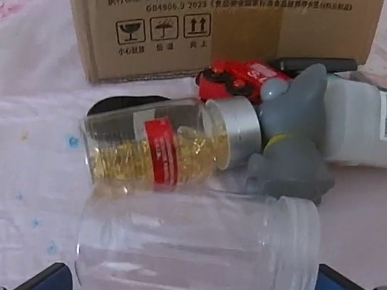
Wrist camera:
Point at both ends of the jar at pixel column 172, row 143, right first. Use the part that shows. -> column 259, row 127 and column 86, row 160
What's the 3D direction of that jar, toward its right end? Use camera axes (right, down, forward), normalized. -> x=0.94, y=-0.18, z=0.28
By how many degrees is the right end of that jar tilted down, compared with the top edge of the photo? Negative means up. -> -11
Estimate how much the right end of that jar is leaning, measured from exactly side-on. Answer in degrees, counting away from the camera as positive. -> 14
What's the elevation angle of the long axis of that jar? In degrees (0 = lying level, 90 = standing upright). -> 1°
